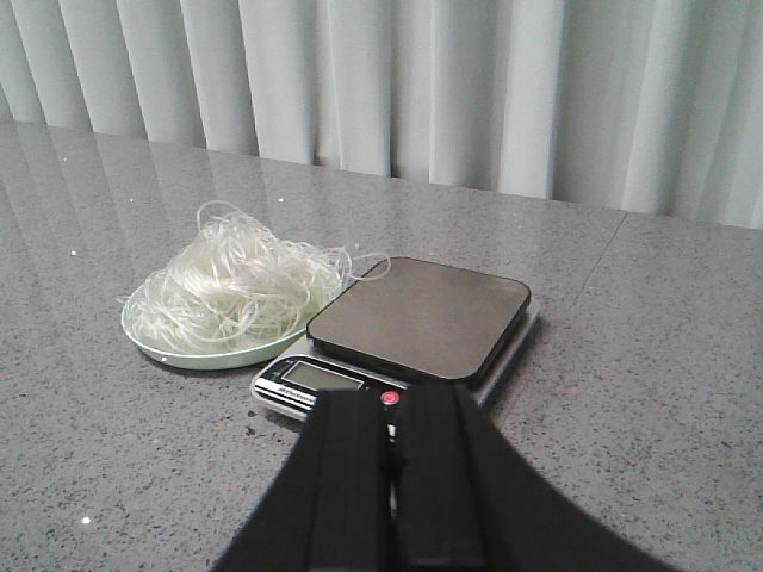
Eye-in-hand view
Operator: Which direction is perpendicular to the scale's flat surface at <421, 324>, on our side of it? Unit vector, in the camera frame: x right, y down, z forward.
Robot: (-0.05, -0.87, -0.50)
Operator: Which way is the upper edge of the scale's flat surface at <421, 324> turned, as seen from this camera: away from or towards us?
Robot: Away from us
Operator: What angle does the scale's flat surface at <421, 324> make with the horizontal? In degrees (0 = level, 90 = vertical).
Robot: 1°
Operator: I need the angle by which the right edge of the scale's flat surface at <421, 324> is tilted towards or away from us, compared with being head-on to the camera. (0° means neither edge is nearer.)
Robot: Towards us by 1°
